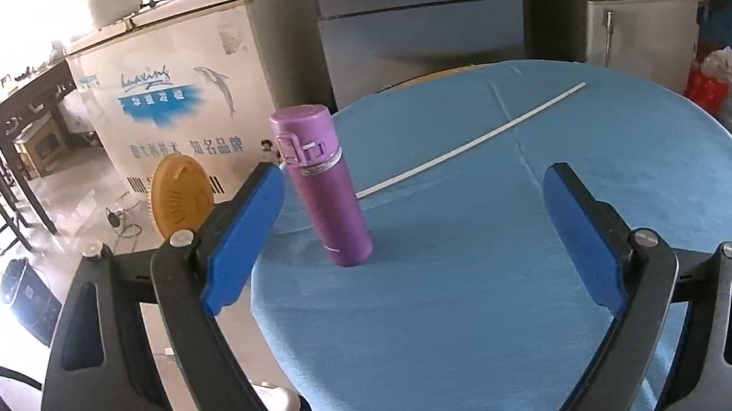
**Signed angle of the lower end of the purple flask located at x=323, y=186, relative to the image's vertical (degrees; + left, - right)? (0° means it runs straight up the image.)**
-21

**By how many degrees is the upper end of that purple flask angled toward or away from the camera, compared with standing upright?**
Toward the camera by 1 degree.

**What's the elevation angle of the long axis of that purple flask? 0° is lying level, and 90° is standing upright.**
89 degrees.

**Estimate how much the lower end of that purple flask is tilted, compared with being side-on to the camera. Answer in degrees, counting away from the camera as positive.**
43

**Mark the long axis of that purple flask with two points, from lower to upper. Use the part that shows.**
x=356, y=265 and x=294, y=104

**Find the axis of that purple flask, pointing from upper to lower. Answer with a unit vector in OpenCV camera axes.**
x=0.20, y=0.68, z=0.71

